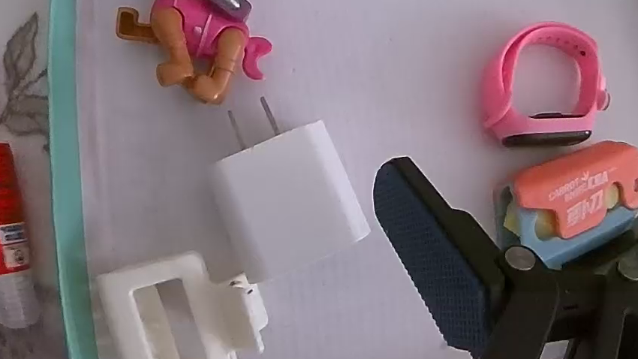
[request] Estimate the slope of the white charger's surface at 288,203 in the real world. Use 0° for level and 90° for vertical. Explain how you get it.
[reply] Normal (right, down, forward): (0.15, -0.03, -0.99)
Up: (0.12, -0.03, -0.99)
Result: 2°
